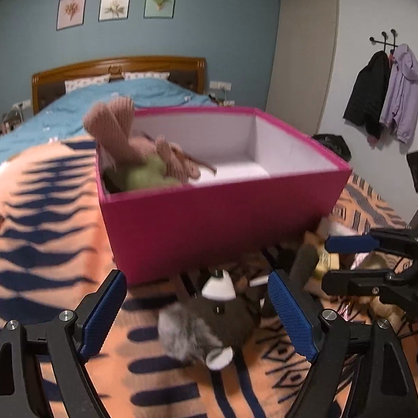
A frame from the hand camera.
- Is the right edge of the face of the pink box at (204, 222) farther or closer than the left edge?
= farther
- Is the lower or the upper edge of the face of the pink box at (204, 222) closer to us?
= upper
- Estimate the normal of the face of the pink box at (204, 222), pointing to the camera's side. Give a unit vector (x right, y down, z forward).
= [0.40, 0.63, -0.67]
